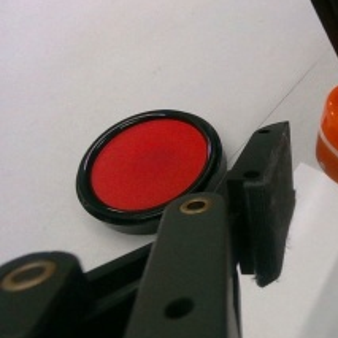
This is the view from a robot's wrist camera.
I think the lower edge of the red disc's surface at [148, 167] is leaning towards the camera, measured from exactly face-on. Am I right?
Yes
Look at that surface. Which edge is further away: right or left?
The left edge
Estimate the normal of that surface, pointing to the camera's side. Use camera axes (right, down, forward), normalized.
[-0.35, -0.58, -0.74]
